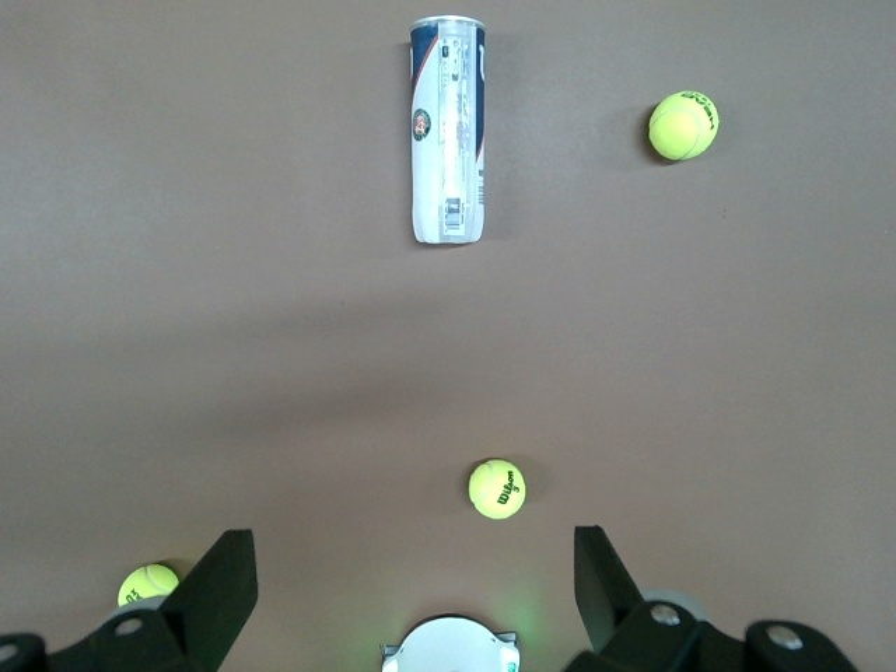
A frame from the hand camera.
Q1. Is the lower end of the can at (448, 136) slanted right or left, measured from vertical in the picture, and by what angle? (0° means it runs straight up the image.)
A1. 0 deg

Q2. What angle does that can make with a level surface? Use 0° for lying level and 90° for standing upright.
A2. 0 deg

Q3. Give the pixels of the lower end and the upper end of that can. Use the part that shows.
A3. (447, 243) and (449, 16)

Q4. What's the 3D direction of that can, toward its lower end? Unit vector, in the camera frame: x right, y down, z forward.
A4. [-0.01, 0.97, 0.24]

